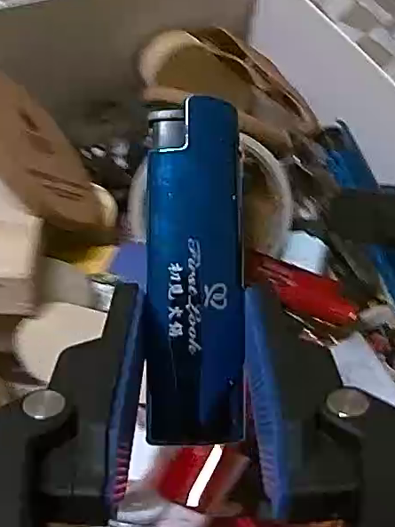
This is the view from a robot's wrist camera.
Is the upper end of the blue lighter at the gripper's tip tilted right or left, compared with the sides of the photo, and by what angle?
0 degrees
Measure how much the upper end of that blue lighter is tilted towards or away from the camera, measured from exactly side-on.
Away by 1 degree
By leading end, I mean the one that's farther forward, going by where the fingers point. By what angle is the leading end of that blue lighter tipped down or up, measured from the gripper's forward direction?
Up by 63 degrees
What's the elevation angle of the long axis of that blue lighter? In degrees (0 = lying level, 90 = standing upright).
23 degrees
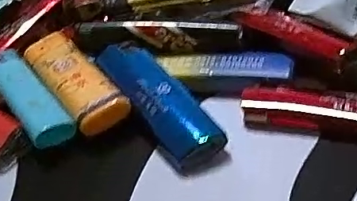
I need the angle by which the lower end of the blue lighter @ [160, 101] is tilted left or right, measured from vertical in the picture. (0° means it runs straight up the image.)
Right by 38 degrees
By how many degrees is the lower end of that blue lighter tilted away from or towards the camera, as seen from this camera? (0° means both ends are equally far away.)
Towards by 44 degrees
